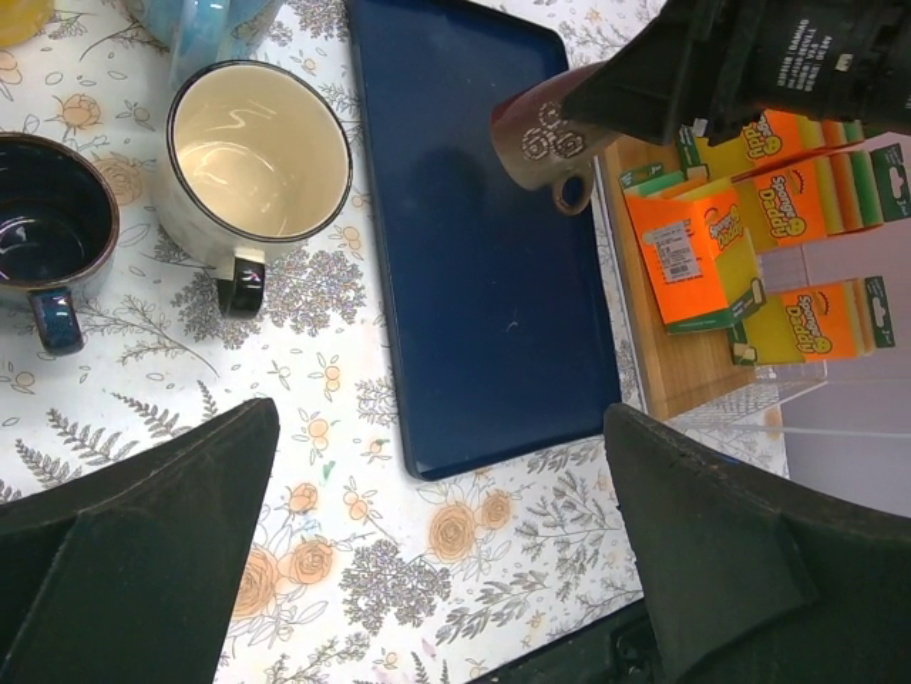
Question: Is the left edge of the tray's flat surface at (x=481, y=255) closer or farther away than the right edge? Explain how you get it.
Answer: Normal (right, down, forward): x=0.55, y=-0.10, z=-0.83
Result: closer

